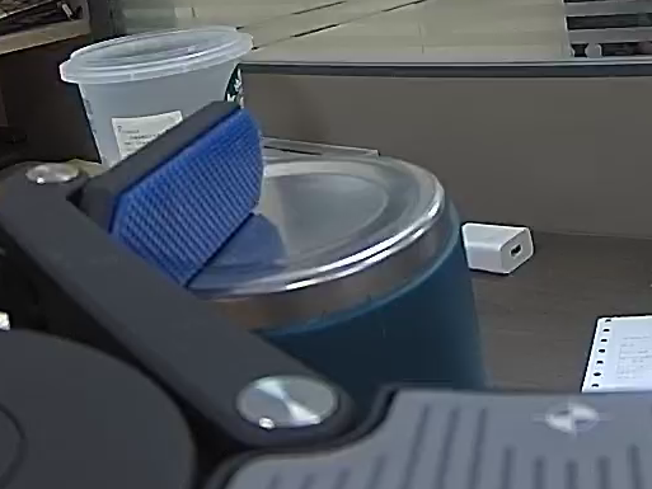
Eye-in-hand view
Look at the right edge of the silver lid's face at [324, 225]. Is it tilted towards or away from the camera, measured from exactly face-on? Towards
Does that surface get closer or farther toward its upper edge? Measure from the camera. Farther
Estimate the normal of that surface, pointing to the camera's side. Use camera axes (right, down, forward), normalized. (-0.16, -0.89, -0.43)
